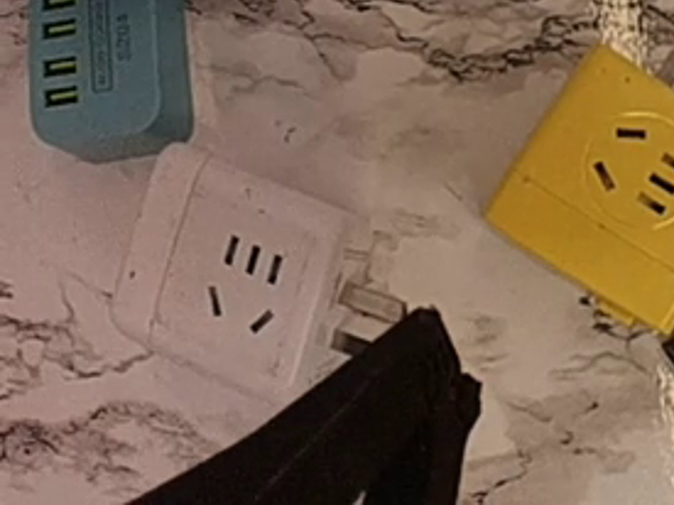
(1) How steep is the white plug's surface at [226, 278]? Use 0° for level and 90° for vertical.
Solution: 2 degrees
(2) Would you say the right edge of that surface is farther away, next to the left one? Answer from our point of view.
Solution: no
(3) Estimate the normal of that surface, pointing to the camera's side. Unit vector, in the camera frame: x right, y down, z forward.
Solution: (-0.18, 0.00, -0.98)
